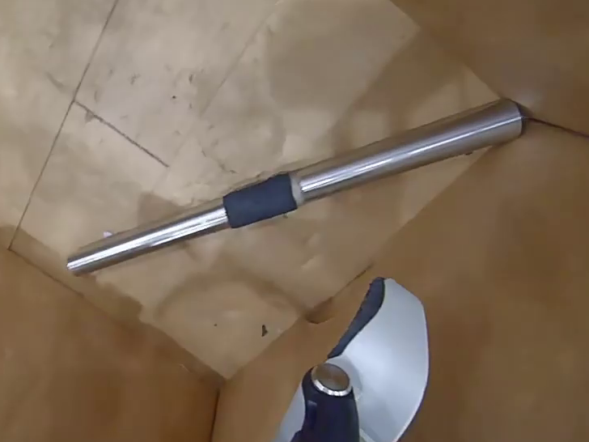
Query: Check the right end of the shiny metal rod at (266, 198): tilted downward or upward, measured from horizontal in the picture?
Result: Up
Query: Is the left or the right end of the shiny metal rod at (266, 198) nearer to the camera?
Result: Right
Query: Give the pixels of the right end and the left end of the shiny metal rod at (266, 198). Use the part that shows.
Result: (521, 112) and (67, 267)
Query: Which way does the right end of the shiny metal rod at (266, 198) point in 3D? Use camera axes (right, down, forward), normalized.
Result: x=0.95, y=-0.29, z=-0.09
